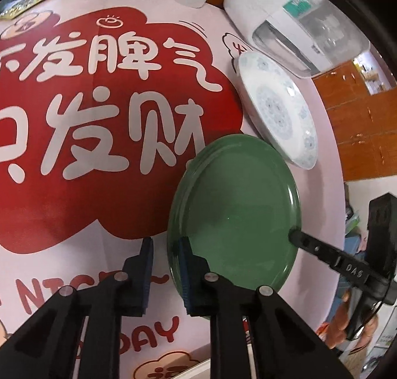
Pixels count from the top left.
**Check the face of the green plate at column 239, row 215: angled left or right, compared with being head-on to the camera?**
right

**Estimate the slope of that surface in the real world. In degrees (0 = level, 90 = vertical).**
3 degrees

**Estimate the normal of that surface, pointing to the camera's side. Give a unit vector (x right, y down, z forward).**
[0.47, -0.07, -0.88]

